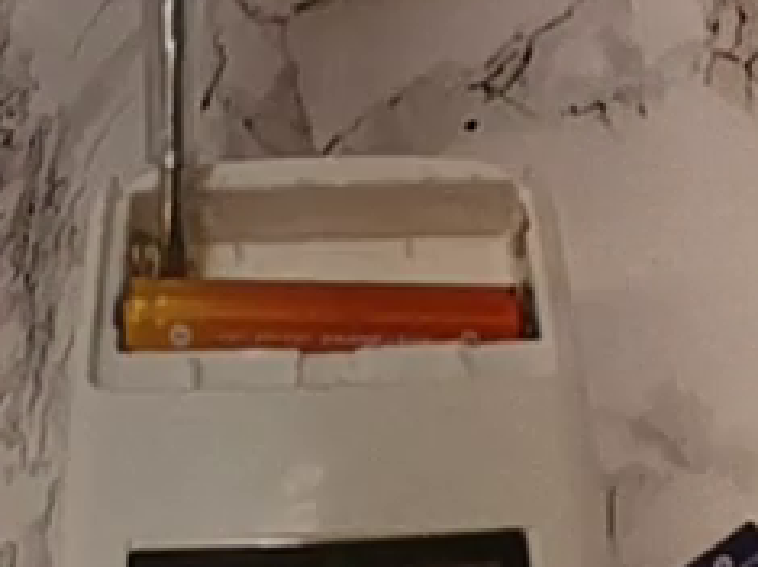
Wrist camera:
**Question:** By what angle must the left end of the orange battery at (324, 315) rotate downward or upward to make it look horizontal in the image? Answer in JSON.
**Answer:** {"turn": "up", "degrees": 1}

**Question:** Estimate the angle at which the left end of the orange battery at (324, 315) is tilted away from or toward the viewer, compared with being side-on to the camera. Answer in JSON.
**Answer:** {"direction": "toward", "degrees": 3}

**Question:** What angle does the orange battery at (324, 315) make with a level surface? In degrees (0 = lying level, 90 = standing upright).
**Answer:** 34 degrees.

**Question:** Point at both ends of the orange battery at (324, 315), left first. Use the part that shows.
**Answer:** (121, 317) and (527, 312)

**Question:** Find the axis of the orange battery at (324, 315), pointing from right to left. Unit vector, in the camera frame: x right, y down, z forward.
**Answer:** (-0.99, 0.01, -0.10)

